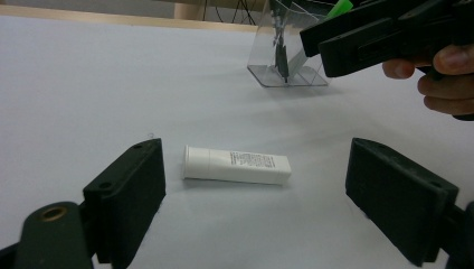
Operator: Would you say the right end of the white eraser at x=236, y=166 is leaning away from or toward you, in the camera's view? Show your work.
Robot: Ends: right x=290, y=169; left x=183, y=163
Axis, left to right (right, down, forward): x=0.95, y=0.09, z=0.29
Result: away from me
